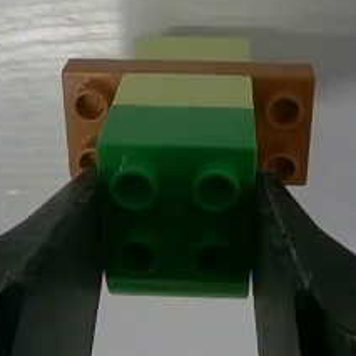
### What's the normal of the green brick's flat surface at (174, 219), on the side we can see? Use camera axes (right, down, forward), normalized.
[-0.05, 0.41, -0.91]

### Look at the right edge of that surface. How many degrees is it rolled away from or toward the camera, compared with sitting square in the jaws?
0°.

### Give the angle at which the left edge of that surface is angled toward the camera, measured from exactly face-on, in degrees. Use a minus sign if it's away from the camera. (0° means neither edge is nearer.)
-4

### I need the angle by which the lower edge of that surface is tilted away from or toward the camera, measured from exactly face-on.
28° away from the camera.

